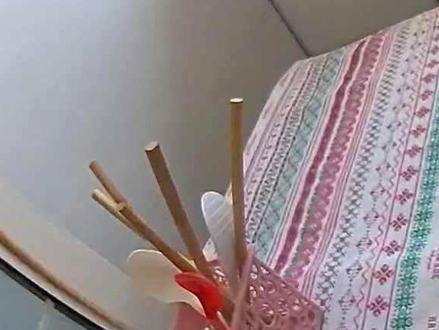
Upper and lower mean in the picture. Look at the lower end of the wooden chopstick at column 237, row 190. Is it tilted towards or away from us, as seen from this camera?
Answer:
Away from us.
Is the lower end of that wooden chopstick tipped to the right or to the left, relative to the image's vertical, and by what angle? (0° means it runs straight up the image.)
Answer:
To the right by 2°.
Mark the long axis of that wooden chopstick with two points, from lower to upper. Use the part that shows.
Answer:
column 244, row 281 and column 236, row 98
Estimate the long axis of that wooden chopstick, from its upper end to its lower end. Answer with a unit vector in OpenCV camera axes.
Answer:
(0.05, 0.92, 0.38)
